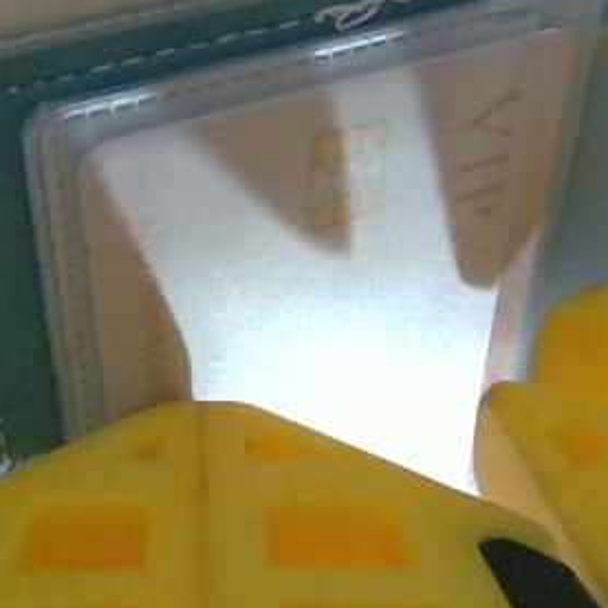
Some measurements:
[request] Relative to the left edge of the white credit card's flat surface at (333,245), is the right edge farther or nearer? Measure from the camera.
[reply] Farther
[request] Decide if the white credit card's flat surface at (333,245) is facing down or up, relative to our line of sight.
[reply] Down
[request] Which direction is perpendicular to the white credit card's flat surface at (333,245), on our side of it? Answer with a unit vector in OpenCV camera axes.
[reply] (0.49, 0.56, -0.67)
